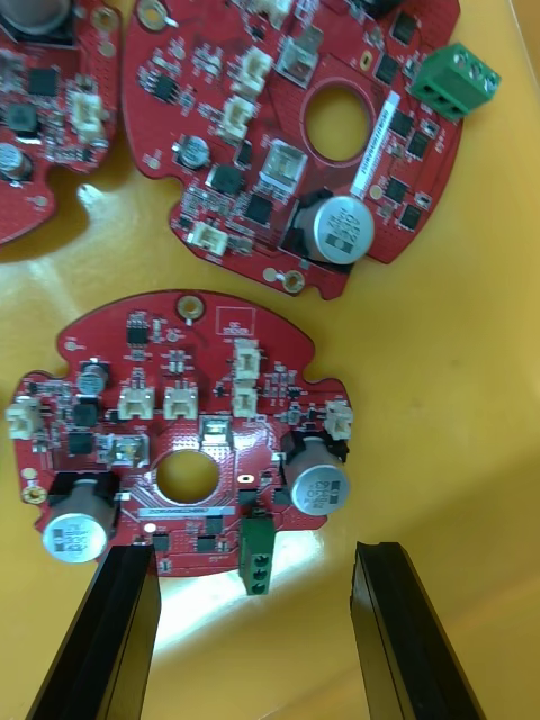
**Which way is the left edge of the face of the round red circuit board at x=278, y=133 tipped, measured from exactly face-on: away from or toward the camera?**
toward

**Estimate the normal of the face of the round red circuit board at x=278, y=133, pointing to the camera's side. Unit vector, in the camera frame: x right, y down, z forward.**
(0.29, 0.26, -0.92)

